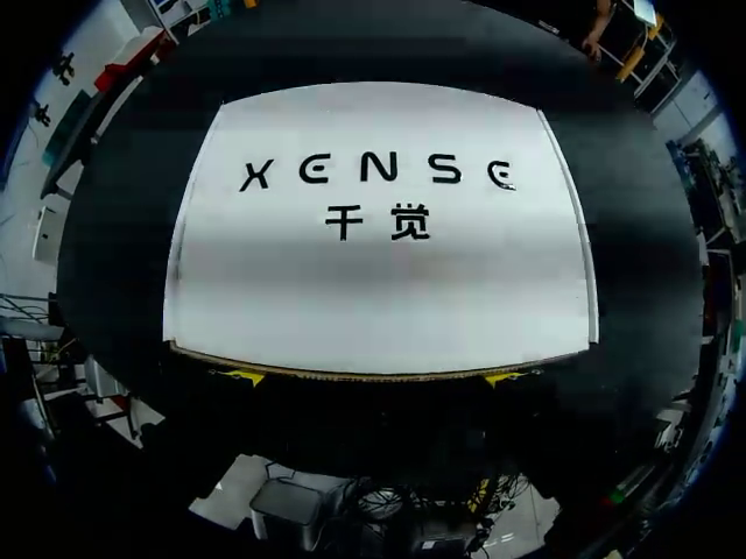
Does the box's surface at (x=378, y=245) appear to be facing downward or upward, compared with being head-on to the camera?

Up

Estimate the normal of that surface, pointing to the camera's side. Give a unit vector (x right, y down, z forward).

(-0.03, -0.11, -0.99)

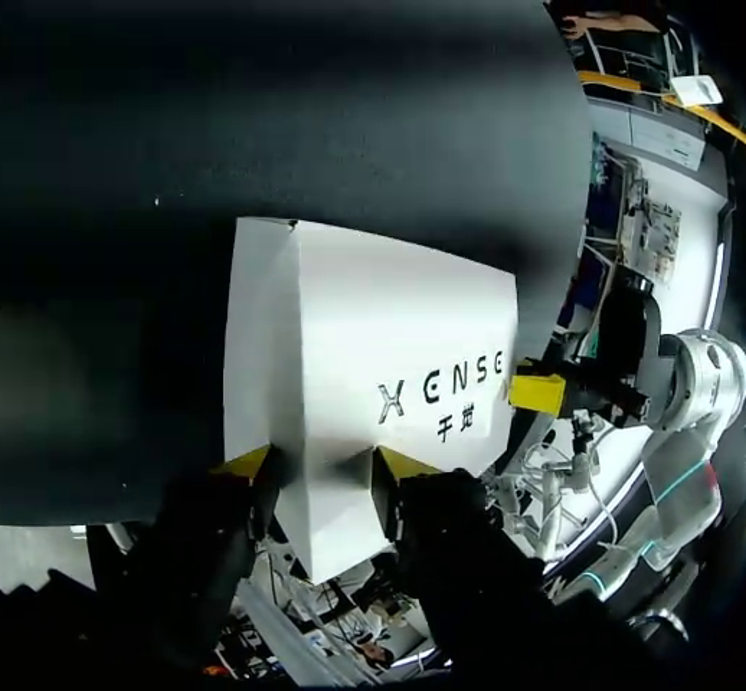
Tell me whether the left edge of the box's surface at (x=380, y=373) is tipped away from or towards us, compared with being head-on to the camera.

Towards

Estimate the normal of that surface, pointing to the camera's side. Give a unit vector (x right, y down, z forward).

(0.70, 0.06, -0.71)

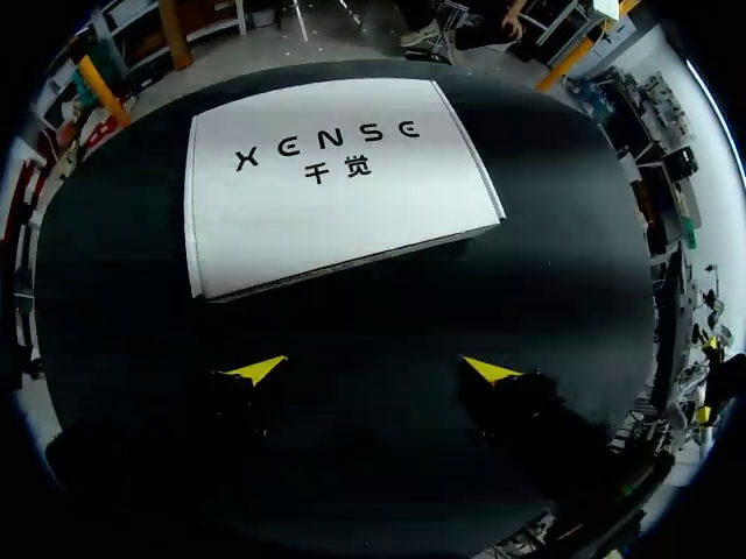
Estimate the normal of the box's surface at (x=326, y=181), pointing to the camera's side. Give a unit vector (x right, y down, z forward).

(0.17, -0.12, -0.98)

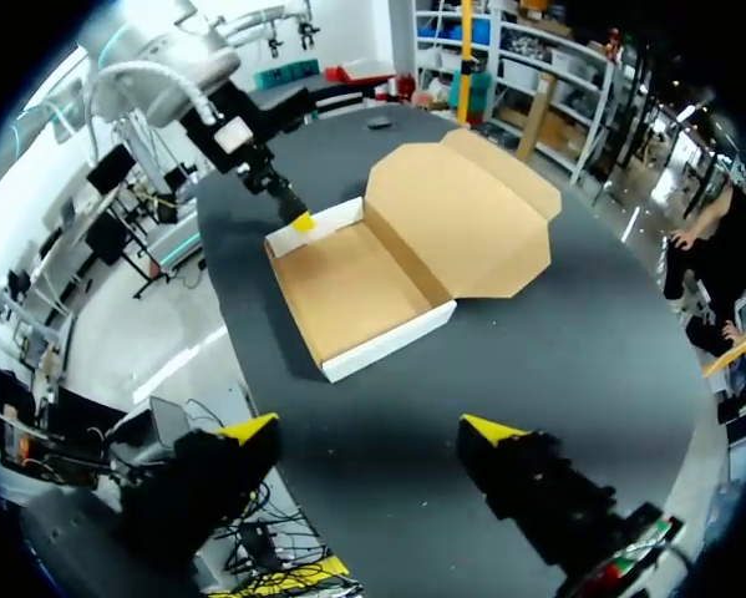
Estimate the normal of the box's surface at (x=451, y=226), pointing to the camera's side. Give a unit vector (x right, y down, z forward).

(-0.44, -0.27, -0.86)

